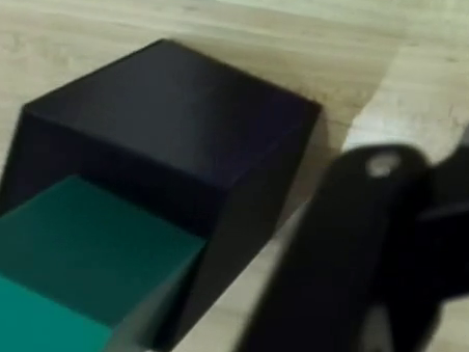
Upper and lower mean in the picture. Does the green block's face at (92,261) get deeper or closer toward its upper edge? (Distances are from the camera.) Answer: deeper
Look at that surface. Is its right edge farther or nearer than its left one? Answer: farther
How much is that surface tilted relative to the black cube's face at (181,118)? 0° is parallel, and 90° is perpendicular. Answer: 8°
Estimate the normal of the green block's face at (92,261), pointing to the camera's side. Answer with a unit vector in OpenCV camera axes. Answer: (0.34, -0.74, -0.58)
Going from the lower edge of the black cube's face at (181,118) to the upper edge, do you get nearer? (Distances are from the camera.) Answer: no
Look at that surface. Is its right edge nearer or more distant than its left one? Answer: more distant
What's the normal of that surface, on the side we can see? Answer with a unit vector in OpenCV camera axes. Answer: (0.21, -0.78, -0.58)
